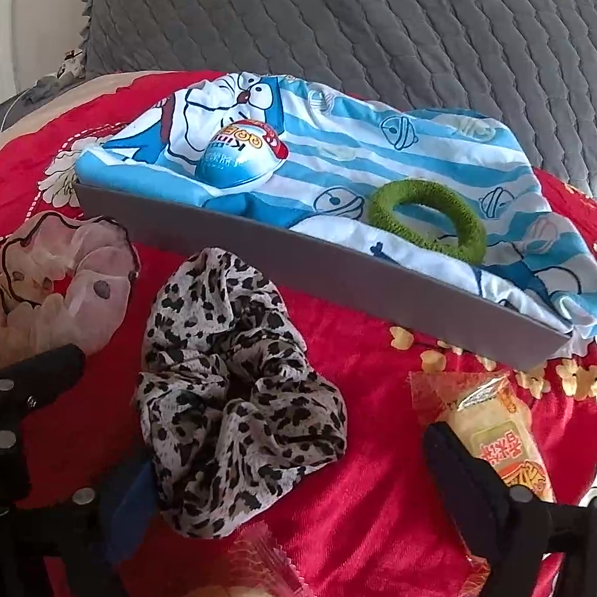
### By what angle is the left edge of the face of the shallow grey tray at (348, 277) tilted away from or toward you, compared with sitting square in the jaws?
Away by 18 deg

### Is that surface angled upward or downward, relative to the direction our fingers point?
Down

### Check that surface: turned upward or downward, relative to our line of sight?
Down

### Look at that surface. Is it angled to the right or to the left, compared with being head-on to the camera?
Left

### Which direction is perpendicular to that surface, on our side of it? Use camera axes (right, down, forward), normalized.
x=-0.32, y=0.69, z=-0.65

